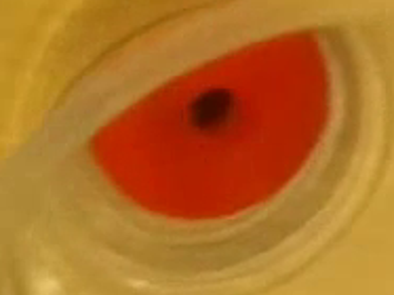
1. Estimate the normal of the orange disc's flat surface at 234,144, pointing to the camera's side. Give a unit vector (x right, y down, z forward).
[0.17, 0.35, -0.92]
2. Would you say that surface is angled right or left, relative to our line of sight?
Right.
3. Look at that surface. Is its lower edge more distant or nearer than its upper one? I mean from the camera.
More distant.
